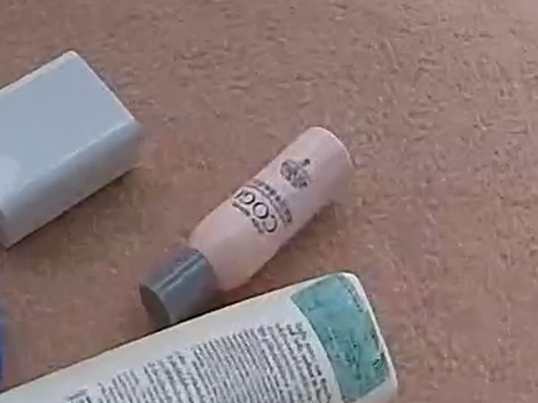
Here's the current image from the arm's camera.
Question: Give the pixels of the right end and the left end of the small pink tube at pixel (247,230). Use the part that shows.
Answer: (341,141) and (148,313)

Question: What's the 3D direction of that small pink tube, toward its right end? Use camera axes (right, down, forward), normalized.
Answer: [0.70, -0.57, 0.43]

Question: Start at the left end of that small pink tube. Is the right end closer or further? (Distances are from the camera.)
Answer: Further.

